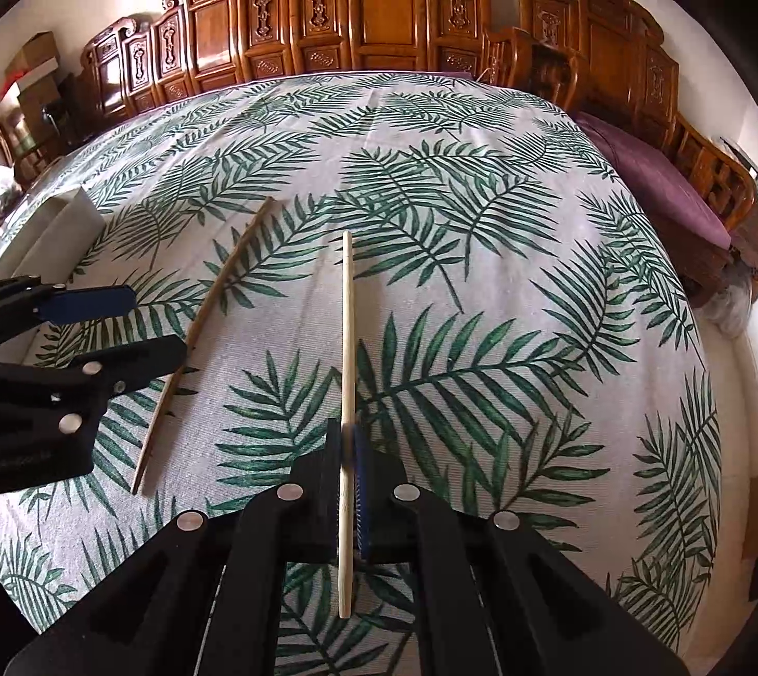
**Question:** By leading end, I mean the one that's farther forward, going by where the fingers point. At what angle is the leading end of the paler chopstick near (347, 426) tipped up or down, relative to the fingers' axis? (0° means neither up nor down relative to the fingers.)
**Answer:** 47° up.

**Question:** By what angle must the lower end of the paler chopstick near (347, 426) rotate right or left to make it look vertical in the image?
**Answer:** 0°.

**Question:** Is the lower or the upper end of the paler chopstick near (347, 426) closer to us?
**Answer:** The lower end.

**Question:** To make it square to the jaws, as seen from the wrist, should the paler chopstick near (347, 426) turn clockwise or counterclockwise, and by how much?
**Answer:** 0°.

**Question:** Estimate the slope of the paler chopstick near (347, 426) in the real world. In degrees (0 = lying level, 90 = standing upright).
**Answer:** 0°.

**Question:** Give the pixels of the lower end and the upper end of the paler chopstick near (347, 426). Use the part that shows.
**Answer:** (346, 618) and (349, 231)

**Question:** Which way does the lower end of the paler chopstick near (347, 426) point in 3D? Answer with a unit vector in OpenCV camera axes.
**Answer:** [0.04, 0.86, -0.50]

